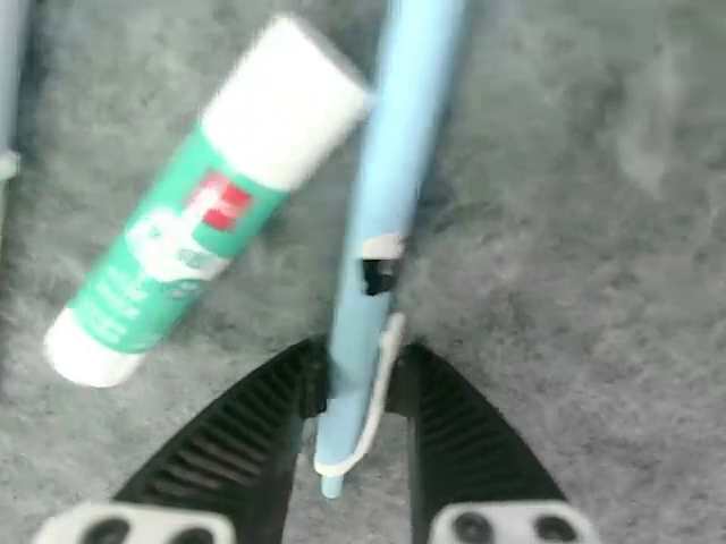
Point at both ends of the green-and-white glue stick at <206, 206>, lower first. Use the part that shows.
<64, 376> and <335, 50>
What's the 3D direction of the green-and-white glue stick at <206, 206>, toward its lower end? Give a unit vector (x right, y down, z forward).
[-0.67, 0.62, 0.40]
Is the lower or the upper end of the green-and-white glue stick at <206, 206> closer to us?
the upper end
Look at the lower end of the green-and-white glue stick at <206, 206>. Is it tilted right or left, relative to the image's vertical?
left
